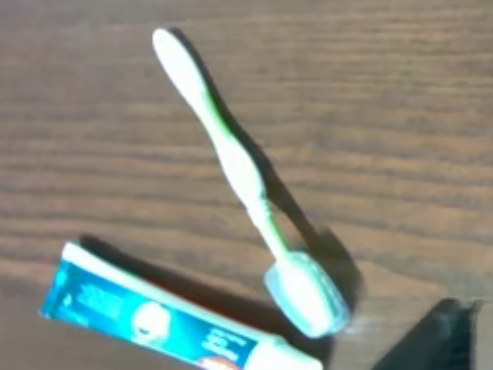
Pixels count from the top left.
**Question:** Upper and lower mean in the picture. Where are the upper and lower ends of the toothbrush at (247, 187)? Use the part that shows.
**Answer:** (163, 28) and (327, 337)

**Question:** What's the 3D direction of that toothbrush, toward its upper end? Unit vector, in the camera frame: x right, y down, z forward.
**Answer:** x=-0.36, y=-0.72, z=0.60

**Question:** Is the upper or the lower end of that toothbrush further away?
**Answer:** upper

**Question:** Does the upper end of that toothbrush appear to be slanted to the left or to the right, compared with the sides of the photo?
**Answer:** left

